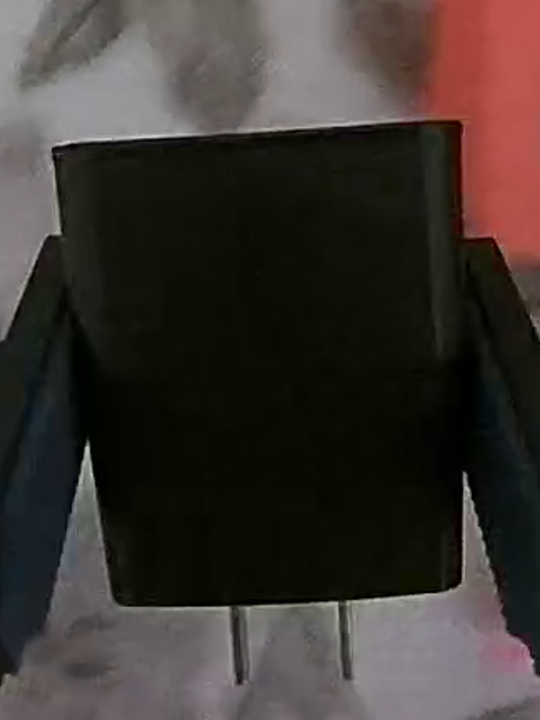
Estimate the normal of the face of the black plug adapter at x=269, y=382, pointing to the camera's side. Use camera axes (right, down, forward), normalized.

x=-0.06, y=0.29, z=-0.95

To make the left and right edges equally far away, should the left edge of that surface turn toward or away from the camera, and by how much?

Turn it 4 degrees toward the camera.

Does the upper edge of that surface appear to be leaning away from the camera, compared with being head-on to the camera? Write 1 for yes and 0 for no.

0

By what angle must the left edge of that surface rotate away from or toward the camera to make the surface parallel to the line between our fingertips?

Turn it 5 degrees toward the camera.

